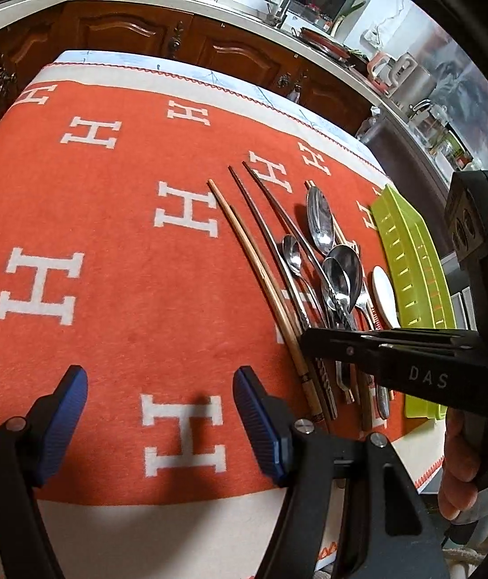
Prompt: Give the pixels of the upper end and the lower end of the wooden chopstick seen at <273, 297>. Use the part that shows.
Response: <211, 179> and <319, 423>

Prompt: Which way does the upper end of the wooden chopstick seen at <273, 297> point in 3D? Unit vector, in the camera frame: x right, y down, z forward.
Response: x=-0.41, y=-0.89, z=0.19

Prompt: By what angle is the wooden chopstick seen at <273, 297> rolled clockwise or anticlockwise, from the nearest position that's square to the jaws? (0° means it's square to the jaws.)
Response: 23 deg anticlockwise

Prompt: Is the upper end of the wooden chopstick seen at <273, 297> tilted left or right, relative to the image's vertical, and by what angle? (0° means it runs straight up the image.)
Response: 24 deg left

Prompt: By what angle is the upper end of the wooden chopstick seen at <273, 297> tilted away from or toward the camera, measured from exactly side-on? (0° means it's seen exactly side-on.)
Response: 8 deg away

